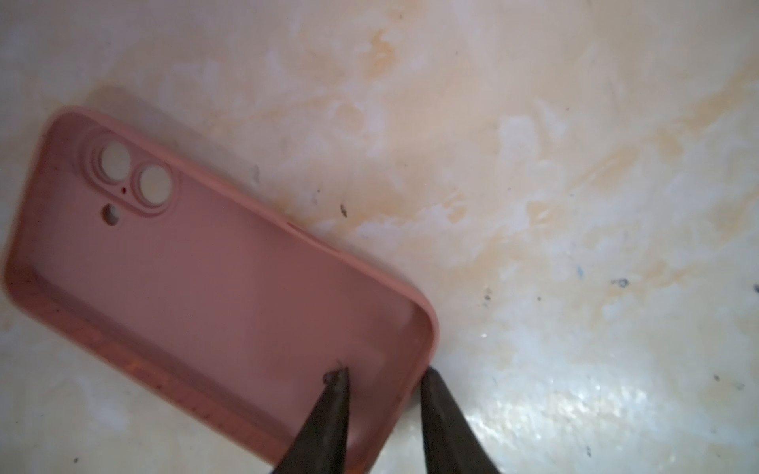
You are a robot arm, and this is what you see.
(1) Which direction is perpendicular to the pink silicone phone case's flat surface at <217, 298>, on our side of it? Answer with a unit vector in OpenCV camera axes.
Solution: (-0.06, 0.05, -1.00)
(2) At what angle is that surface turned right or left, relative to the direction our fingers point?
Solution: Left by 4°
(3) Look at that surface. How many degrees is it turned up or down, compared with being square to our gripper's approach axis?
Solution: Up by 24°
